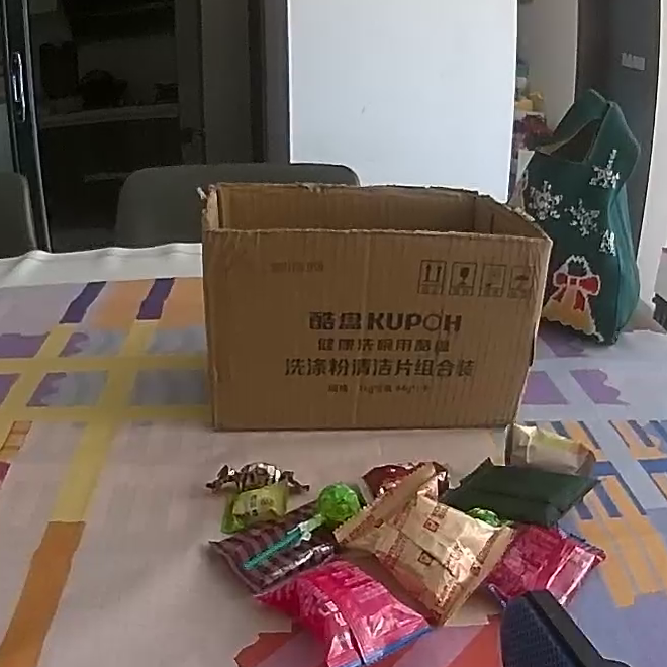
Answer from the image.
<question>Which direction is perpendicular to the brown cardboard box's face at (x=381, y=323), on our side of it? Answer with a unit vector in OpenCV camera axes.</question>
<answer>(0.10, 0.44, -0.89)</answer>
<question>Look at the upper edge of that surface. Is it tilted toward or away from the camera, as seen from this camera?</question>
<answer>Toward</answer>
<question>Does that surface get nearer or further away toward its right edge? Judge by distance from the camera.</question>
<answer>Further away</answer>
